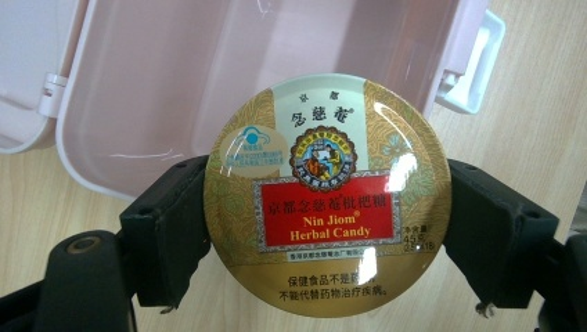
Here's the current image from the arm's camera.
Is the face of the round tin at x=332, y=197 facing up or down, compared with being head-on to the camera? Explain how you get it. Normal (right, down, forward): [-0.03, 0.08, -1.00]
Result: Down
